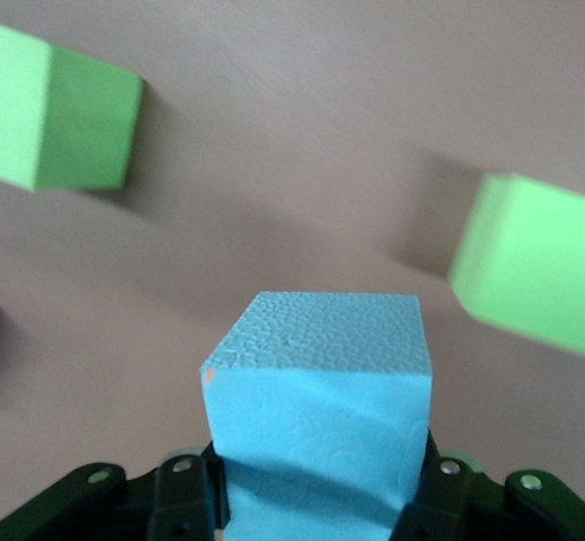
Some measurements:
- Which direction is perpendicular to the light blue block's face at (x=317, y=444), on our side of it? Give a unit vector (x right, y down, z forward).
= [-0.21, 0.28, -0.94]
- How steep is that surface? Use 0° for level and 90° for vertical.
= 3°.
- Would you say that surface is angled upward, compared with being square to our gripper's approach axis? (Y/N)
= N
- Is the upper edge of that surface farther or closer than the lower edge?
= Closer.
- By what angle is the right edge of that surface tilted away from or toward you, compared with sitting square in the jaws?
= Toward me by 4°.
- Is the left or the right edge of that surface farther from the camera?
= The left edge.
